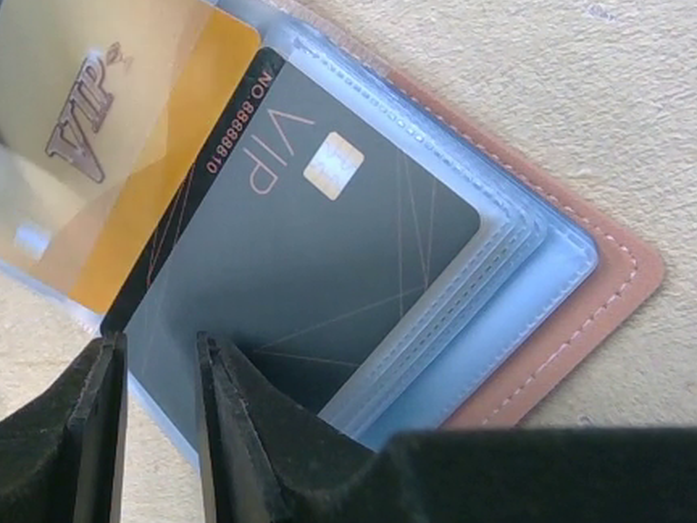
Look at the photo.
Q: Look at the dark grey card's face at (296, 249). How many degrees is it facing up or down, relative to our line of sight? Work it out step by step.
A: Normal (right, down, forward): x=-0.39, y=0.21, z=-0.90
Result: Down by 13 deg.
